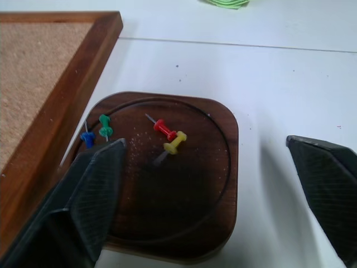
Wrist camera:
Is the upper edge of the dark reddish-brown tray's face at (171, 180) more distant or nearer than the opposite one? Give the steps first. Normal (right, down, forward): [-0.01, -0.61, -0.79]
Result: More distant
